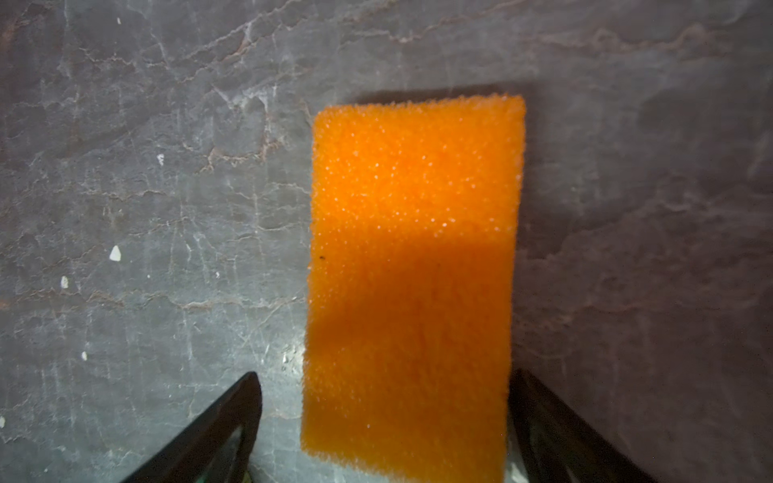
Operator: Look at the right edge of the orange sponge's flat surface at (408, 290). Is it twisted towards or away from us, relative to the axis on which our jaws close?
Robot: Towards us.
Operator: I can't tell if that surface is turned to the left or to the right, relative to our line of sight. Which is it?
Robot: To the left.
